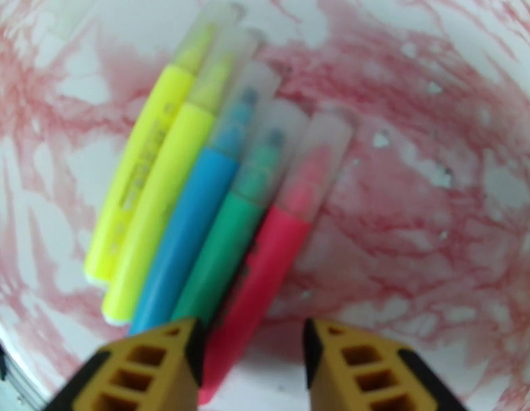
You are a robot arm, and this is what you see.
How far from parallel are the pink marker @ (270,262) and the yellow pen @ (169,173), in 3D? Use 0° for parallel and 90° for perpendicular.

2°

